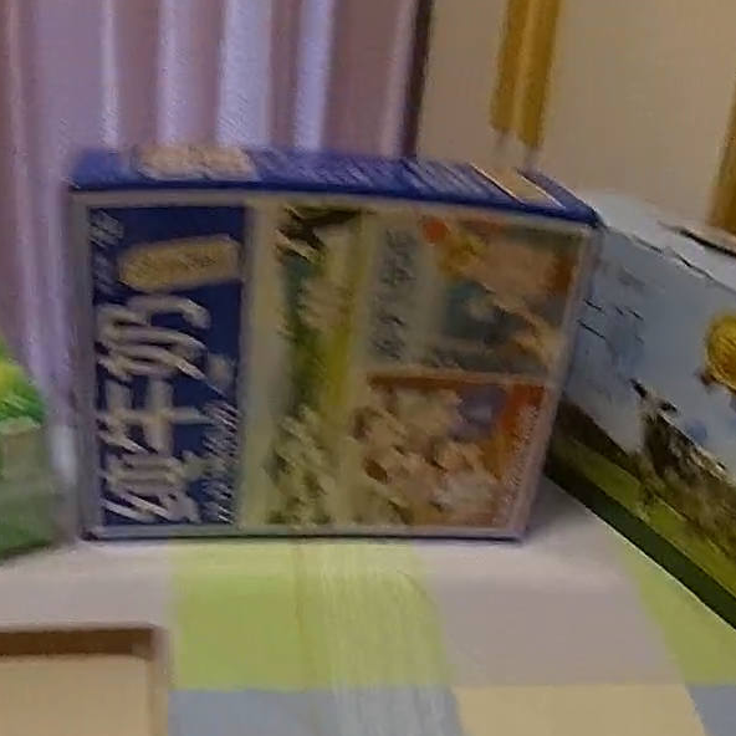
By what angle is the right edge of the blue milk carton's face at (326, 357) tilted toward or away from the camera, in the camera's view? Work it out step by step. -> Normal (right, down, forward): (0.19, 0.43, -0.88)
Result: 10 deg away
